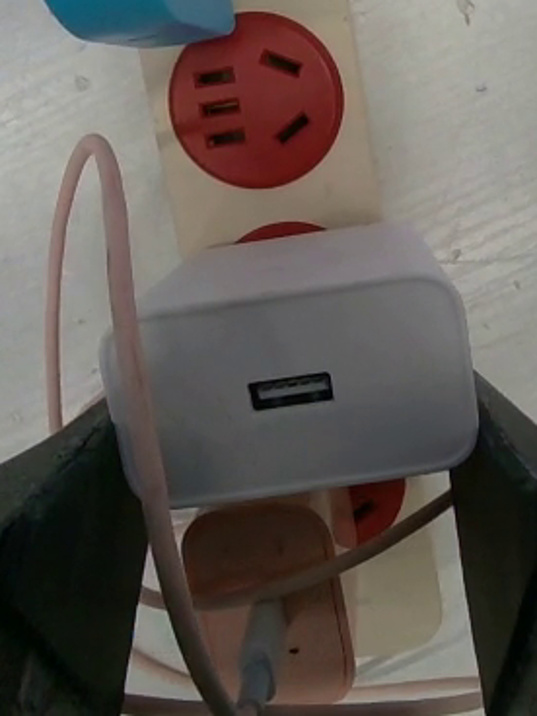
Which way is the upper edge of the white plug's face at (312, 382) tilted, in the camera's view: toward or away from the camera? toward
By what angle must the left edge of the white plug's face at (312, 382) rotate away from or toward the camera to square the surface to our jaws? turn it 1° toward the camera
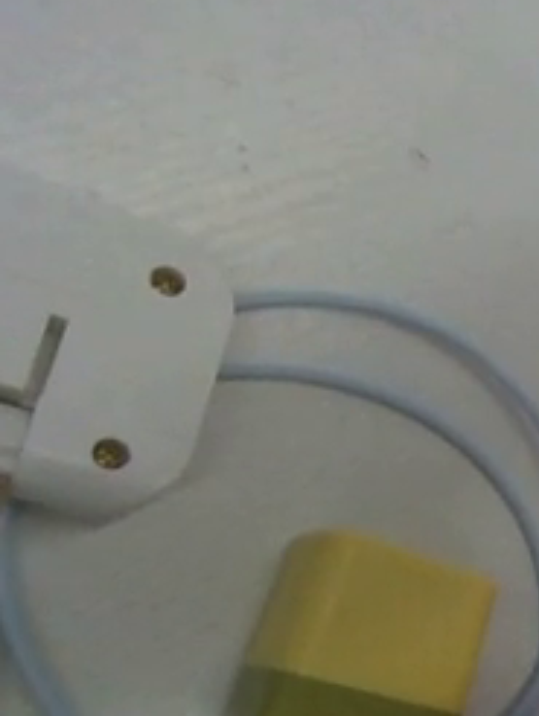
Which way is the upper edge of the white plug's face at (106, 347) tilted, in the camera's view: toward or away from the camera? away
